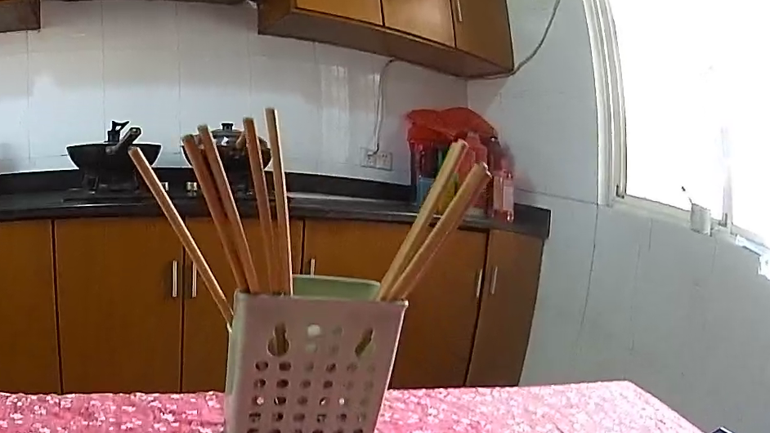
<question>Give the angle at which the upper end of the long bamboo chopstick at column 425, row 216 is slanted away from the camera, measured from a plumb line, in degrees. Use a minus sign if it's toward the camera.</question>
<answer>-4</answer>
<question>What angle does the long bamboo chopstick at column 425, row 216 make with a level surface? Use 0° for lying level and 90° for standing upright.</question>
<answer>67 degrees</answer>
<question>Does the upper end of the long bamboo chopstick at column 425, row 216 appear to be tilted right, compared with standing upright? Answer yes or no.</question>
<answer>Yes</answer>
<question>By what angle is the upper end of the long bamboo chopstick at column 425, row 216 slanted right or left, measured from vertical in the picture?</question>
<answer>Right by 27 degrees</answer>
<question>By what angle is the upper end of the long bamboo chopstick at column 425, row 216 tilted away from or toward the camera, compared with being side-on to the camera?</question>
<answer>Toward the camera by 6 degrees</answer>
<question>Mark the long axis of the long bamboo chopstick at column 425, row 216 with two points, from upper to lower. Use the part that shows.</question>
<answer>column 461, row 140 and column 384, row 290</answer>
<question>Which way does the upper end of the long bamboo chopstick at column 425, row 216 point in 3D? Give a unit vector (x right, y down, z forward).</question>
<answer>(0.47, -0.87, -0.14)</answer>
